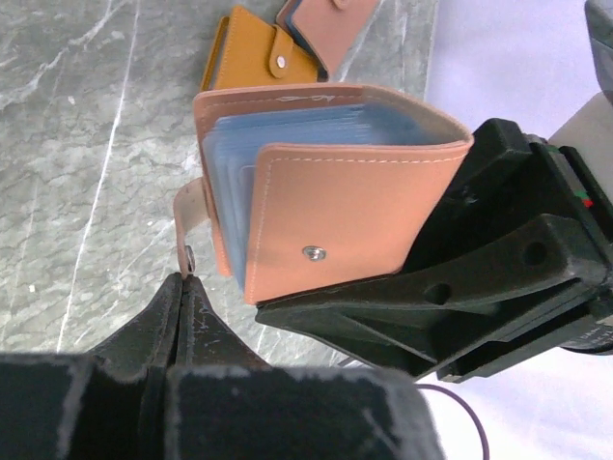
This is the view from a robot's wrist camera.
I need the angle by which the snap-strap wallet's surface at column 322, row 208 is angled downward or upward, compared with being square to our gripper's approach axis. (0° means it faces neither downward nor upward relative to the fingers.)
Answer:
down by 3°
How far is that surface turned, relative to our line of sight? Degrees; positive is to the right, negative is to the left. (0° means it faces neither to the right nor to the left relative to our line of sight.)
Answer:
6
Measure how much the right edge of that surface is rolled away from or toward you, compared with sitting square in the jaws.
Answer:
toward by 6°
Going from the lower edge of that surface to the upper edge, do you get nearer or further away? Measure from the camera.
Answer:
nearer
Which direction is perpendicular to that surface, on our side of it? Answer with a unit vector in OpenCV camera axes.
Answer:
[0.04, 0.80, -0.61]
